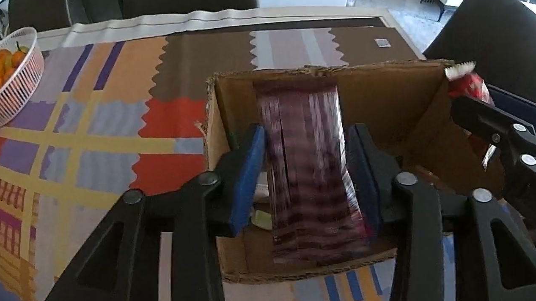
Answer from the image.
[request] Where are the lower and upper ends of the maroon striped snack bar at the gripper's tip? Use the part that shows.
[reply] (x=321, y=263) and (x=299, y=77)
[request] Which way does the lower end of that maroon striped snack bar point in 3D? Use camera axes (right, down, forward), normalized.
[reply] (0.06, 0.98, -0.16)
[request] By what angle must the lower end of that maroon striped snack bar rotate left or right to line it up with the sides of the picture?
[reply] Turn it 7 degrees left.
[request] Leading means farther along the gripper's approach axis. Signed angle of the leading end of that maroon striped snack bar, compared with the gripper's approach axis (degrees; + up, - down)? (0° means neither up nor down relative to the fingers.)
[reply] 47
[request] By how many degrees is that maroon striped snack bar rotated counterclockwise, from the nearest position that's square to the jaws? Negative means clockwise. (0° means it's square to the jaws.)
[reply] 8
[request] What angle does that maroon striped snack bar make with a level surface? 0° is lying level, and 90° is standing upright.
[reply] 19 degrees.
